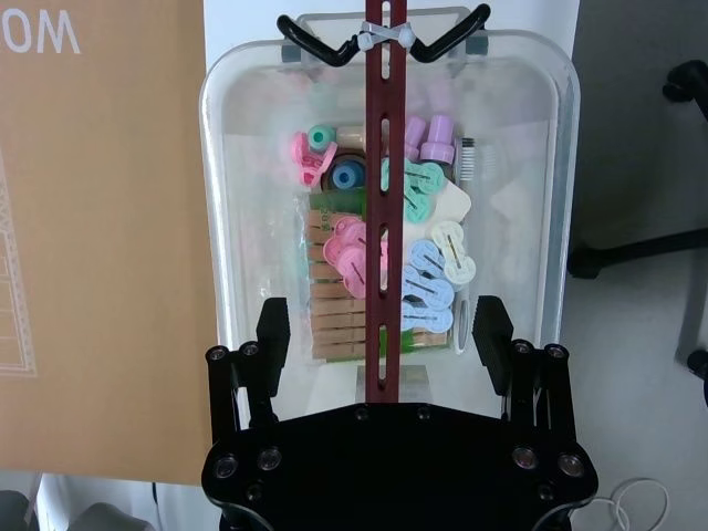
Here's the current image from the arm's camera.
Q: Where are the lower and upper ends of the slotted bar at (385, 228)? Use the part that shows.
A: (381, 402) and (388, 42)
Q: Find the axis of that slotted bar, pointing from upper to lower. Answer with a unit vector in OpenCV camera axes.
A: x=0.01, y=0.95, z=0.32
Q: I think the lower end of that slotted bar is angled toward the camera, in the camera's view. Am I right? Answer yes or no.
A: No.
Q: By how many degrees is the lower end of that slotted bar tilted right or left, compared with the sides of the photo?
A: Left by 1°.
